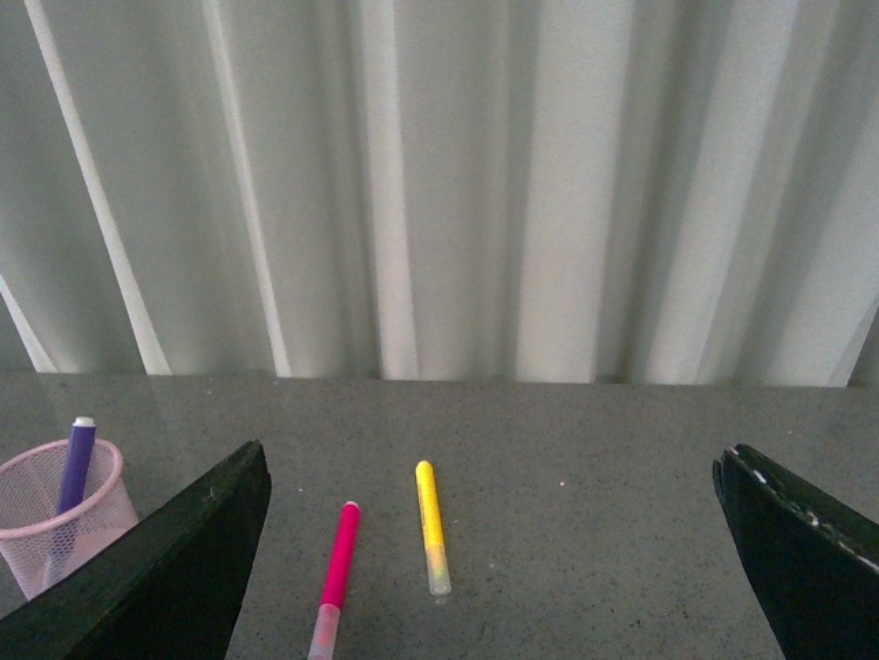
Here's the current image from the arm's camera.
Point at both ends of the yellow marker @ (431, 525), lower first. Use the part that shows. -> (441, 594) and (423, 461)
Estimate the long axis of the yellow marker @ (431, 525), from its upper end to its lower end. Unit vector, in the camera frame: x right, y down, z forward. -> (0.13, 0.54, -0.83)
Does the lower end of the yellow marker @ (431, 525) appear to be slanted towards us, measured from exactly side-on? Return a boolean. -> True
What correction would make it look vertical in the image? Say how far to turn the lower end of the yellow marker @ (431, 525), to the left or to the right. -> Turn it left by 8°.
